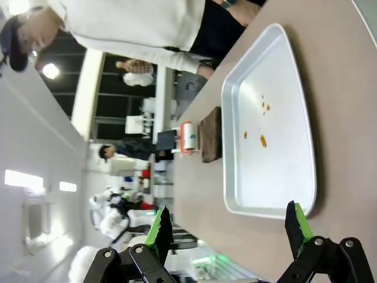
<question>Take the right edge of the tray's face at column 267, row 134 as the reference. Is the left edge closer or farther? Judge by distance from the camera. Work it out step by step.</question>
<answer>Normal (right, down, forward): [-0.96, -0.06, -0.26]
Result: Farther.</answer>
